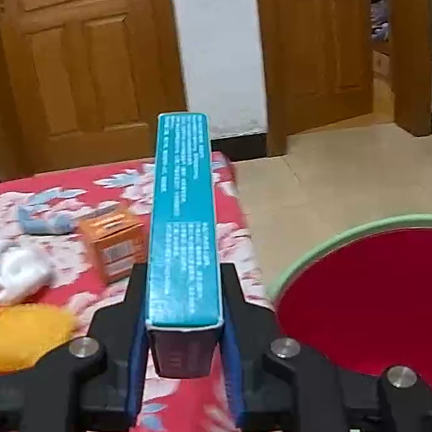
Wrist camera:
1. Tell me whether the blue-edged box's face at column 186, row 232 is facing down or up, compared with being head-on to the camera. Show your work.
Normal (right, down, forward): (0.05, -0.63, -0.78)
Result: up
